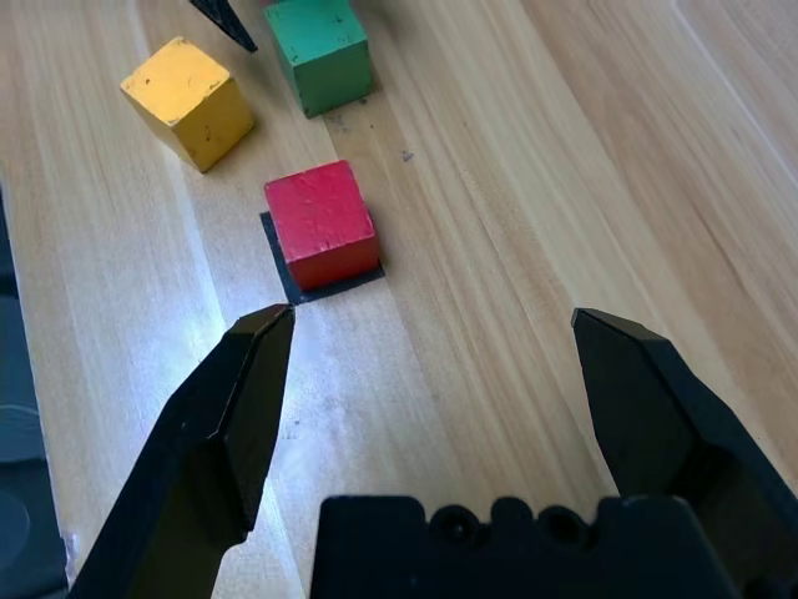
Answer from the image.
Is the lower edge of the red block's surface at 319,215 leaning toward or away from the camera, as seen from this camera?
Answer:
toward
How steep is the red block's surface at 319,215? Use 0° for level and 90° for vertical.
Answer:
4°
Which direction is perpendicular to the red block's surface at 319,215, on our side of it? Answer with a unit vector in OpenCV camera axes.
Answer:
(0.05, -0.23, -0.97)
